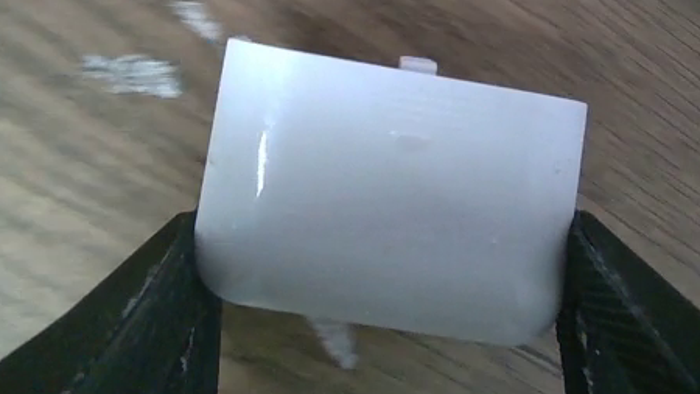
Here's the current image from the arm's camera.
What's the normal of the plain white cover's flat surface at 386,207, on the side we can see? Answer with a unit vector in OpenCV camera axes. [0.00, 0.19, -0.98]
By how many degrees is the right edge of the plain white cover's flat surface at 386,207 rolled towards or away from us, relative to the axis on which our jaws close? Away by 6 degrees.
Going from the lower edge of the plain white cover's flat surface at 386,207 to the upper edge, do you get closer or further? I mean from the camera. Closer.
